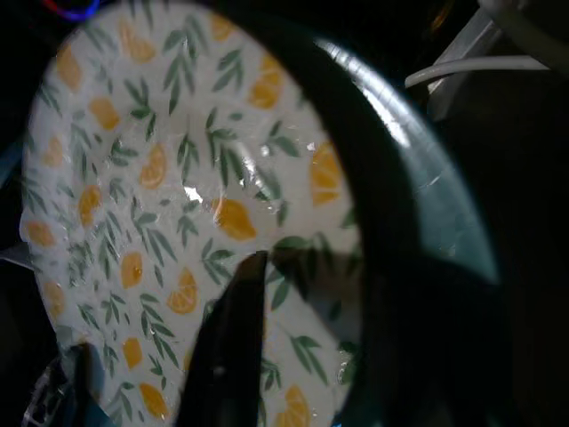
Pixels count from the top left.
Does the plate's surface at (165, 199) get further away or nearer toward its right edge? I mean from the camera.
nearer
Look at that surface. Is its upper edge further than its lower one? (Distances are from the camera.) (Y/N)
N
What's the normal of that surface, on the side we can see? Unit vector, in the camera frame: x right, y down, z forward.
x=-0.50, y=0.17, z=-0.85
